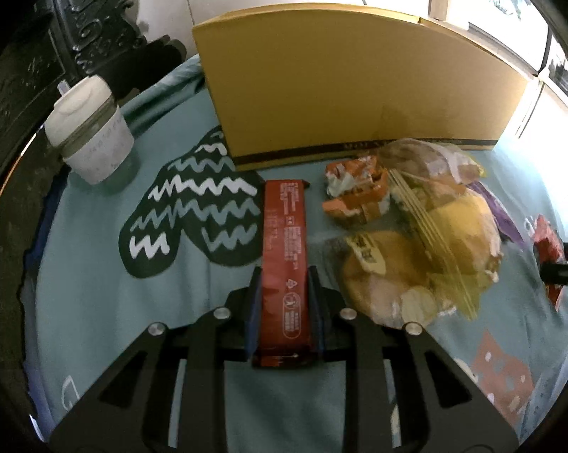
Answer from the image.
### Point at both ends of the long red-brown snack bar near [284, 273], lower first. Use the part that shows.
[286, 366] and [282, 179]

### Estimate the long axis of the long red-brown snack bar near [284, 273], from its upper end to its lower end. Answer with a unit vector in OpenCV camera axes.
(0.02, 0.85, -0.52)

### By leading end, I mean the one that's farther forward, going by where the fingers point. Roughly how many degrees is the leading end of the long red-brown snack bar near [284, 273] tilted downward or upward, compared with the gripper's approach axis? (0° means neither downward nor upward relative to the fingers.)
upward by 41 deg

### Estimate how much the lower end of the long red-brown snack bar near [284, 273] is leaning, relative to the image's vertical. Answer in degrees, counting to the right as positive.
1

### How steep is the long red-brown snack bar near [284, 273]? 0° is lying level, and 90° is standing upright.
2 deg

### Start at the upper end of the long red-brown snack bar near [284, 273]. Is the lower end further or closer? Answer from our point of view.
closer

